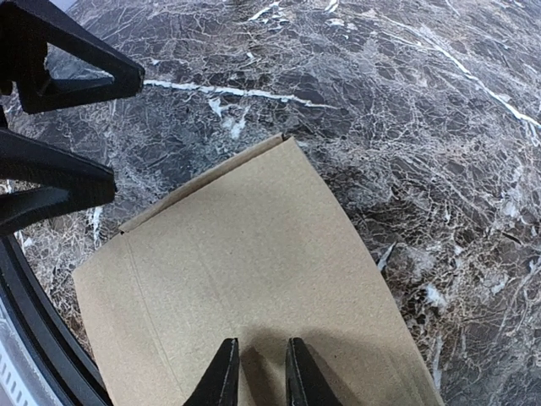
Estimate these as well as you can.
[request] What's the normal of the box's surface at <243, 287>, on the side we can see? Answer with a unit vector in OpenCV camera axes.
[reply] x=-0.18, y=-0.31, z=-0.93
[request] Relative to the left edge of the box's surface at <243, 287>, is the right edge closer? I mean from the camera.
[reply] yep
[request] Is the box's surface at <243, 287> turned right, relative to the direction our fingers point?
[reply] nope
